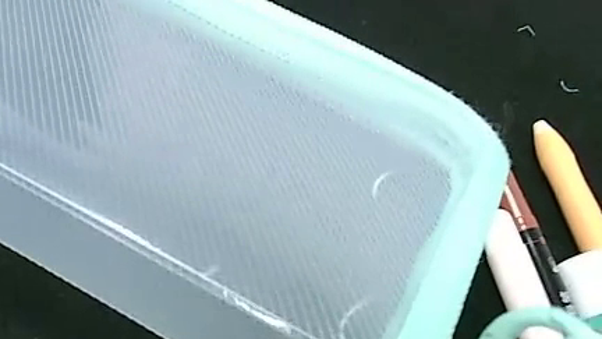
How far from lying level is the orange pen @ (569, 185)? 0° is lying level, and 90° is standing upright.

2°.

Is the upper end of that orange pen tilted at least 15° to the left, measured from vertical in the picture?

Yes.

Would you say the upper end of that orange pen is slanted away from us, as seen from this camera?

Yes.

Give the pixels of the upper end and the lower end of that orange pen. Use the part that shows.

(540, 120) and (597, 250)

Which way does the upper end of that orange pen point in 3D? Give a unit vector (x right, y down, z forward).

(-0.22, -0.80, 0.56)

